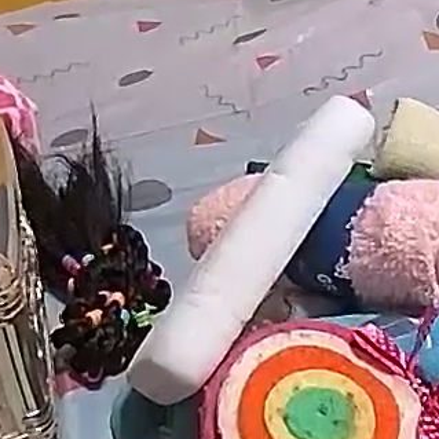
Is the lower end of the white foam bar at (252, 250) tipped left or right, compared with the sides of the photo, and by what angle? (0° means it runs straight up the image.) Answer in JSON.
{"direction": "left", "degrees": 35}
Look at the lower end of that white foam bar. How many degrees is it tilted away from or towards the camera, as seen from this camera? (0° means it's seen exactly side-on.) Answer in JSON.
{"direction": "towards", "degrees": 22}
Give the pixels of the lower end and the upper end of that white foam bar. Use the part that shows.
(151, 401) and (358, 103)
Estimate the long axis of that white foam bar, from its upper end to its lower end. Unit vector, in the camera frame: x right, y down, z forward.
x=-0.54, y=0.76, z=-0.36
